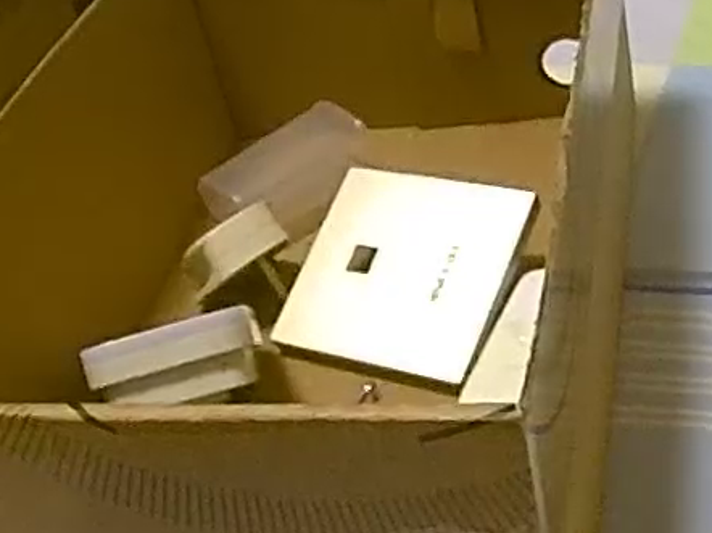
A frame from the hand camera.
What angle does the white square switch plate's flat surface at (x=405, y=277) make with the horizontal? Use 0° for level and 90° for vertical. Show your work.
Normal (right, down, forward): (-0.37, -0.54, -0.76)
Up: (-0.23, -0.77, -0.59)
Result: 19 deg
